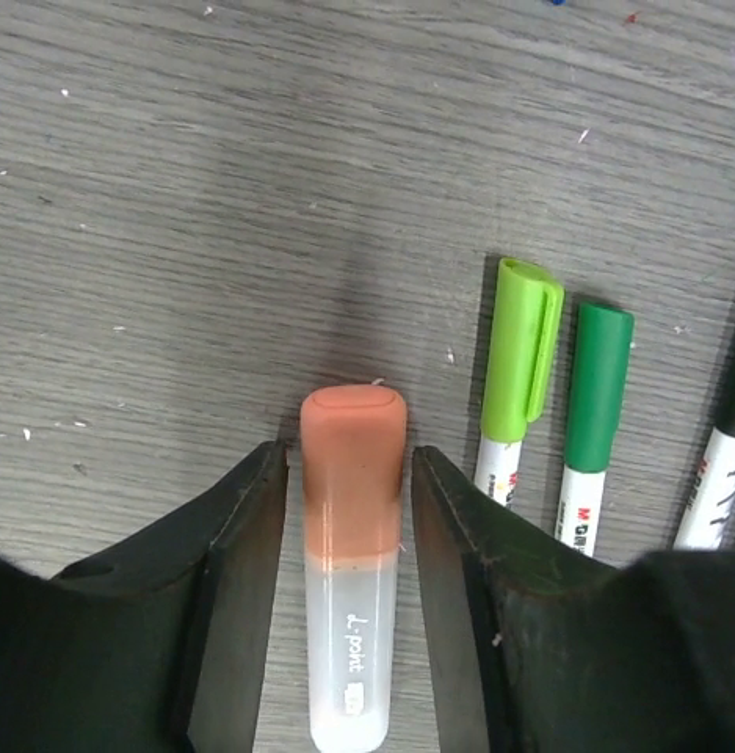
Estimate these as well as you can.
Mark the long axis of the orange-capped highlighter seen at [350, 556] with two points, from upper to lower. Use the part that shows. [350, 386] and [350, 752]
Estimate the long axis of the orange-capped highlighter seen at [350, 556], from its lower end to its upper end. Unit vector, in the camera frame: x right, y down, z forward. [0.01, -0.91, -0.42]
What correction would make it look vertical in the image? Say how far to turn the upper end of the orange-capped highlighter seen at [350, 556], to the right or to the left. 0°
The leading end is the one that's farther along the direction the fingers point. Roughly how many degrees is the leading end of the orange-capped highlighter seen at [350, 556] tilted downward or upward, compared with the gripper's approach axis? 66° up
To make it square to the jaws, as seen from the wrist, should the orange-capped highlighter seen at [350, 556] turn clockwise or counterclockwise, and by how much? 0°
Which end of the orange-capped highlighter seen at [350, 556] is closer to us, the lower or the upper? upper
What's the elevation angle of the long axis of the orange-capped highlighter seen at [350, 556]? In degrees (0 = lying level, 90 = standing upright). 3°
